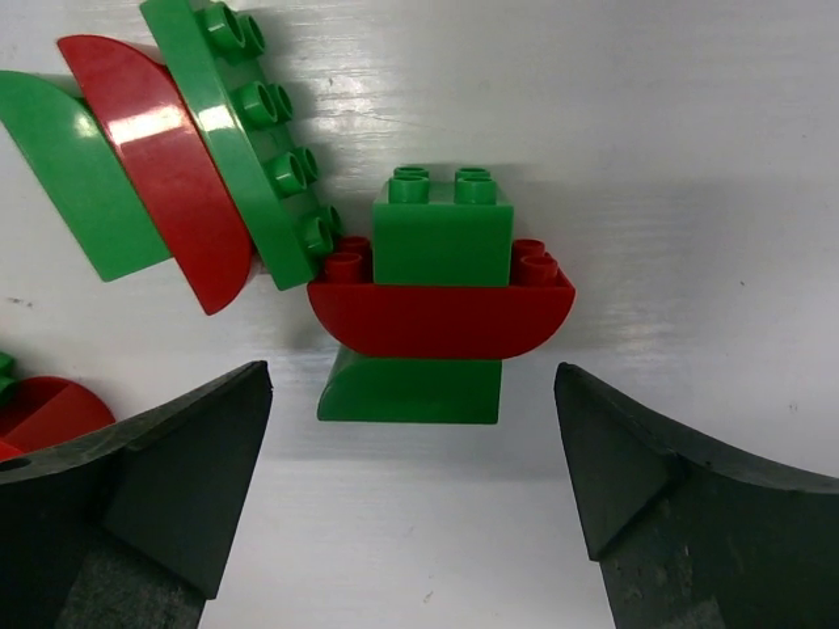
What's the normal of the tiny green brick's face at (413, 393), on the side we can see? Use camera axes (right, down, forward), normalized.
(-0.04, 0.35, -0.94)
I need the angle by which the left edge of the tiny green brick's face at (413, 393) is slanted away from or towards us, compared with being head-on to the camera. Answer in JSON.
{"direction": "away", "degrees": 3}
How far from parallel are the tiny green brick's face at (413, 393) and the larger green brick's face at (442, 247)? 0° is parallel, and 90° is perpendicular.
1 degree
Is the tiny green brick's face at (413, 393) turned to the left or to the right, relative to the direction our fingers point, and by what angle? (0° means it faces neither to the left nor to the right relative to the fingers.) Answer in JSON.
{"direction": "left", "degrees": 1}
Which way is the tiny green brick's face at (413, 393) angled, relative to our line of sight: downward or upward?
down
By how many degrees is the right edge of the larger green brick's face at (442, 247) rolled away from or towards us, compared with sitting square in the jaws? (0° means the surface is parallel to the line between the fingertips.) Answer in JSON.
{"direction": "none", "degrees": 0}
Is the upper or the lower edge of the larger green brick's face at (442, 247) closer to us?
upper
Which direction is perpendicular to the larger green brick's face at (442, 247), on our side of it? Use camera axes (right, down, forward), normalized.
(-0.03, 0.37, -0.93)
